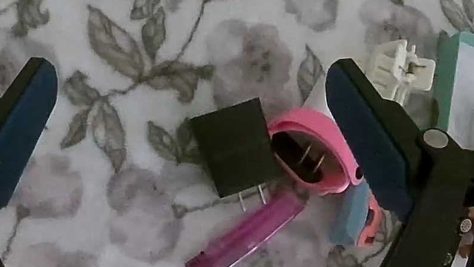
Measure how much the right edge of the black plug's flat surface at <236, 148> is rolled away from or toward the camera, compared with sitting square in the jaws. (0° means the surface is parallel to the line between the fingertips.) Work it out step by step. Normal (right, down, forward): [0.24, -0.01, -0.97]
Line between the fingertips: [0.99, -0.03, 0.14]
Result: 6° away
